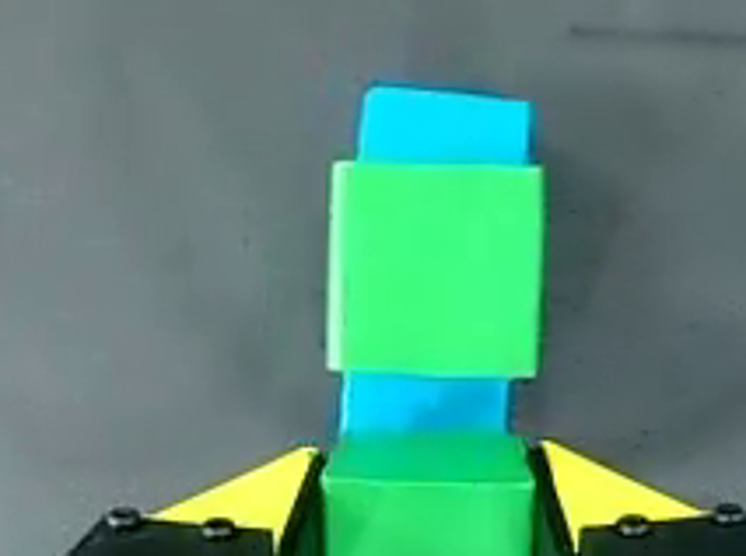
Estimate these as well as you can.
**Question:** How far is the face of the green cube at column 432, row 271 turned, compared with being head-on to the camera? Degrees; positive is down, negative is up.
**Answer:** 5

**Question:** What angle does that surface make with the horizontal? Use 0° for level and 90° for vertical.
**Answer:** 1 degree

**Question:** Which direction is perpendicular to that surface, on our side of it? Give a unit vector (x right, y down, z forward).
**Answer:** (-0.12, 0.09, -0.99)

